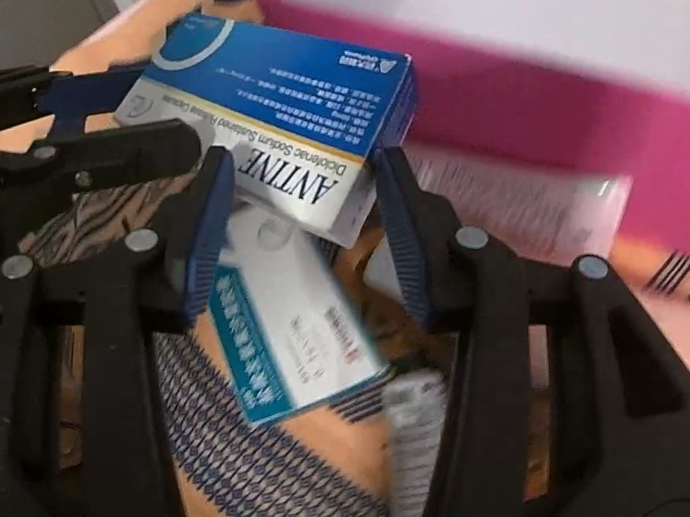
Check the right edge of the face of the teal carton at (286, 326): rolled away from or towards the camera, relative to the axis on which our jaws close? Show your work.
Normal (right, down, forward): [-0.19, -0.41, -0.89]
Line between the fingertips: [0.99, -0.02, 0.10]
Result: towards the camera
